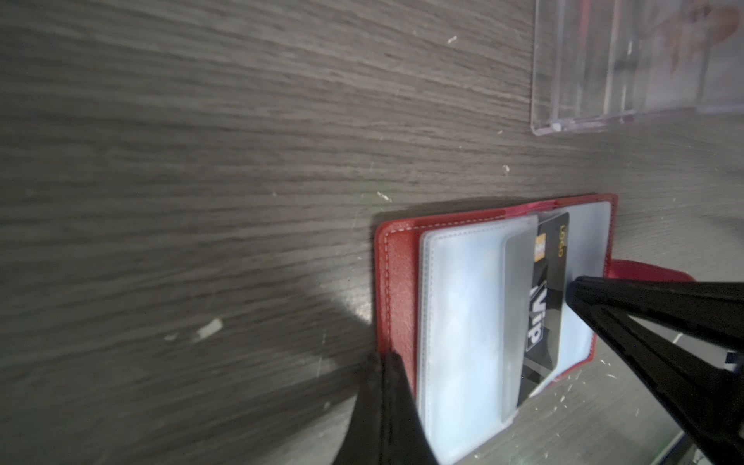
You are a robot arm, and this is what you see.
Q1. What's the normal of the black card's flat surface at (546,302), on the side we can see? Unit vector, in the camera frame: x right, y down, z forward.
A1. x=0.46, y=0.17, z=-0.87

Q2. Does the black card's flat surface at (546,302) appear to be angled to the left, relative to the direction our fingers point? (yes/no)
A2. no

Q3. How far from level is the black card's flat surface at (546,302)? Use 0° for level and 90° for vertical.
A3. 2 degrees

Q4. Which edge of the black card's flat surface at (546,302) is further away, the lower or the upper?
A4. lower

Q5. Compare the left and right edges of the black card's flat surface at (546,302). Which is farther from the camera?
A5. right

